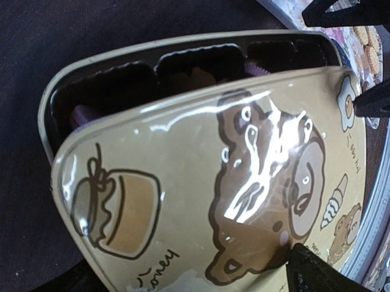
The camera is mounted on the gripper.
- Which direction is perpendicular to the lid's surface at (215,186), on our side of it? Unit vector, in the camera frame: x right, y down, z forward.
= [0.37, 0.08, -0.93]
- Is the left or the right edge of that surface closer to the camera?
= Left.
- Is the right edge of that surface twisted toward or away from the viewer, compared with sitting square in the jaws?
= Away.
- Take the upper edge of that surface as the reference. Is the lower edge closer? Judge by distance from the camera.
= No.
